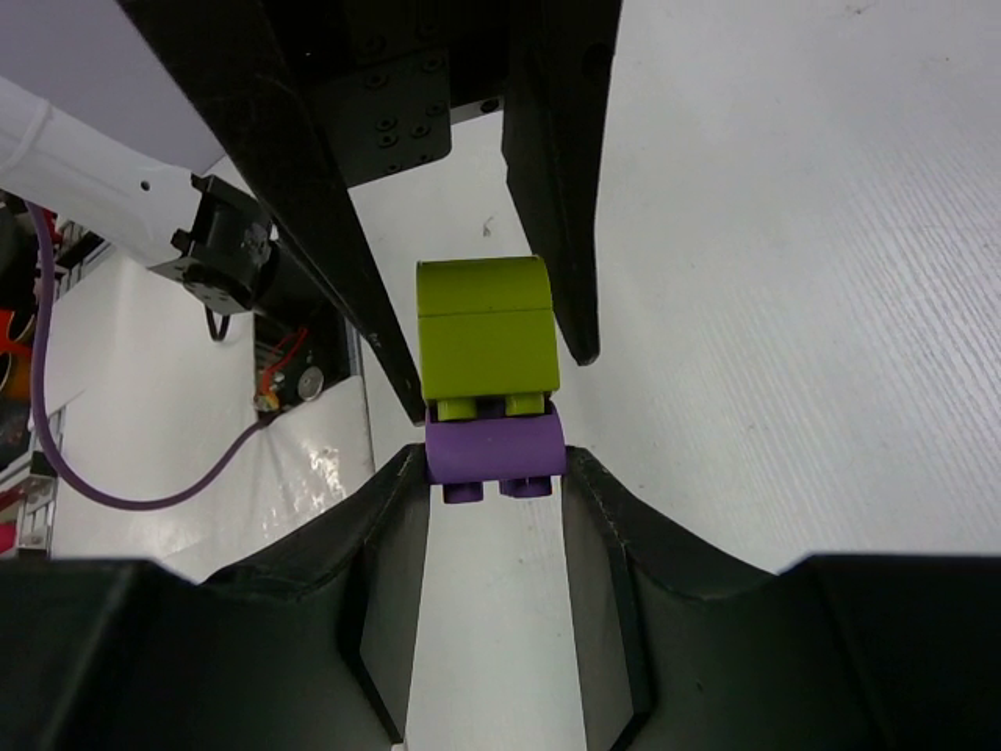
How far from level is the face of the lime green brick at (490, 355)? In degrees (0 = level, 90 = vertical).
36°.
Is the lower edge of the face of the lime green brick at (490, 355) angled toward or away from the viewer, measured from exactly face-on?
Toward the viewer.
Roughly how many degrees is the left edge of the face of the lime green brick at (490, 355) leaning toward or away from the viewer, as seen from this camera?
2° toward the viewer.
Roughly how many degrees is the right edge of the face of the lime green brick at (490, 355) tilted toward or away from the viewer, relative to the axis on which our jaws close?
3° away from the viewer.
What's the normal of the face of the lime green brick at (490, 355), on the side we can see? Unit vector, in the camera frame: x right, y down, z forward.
[0.05, -0.18, -0.98]
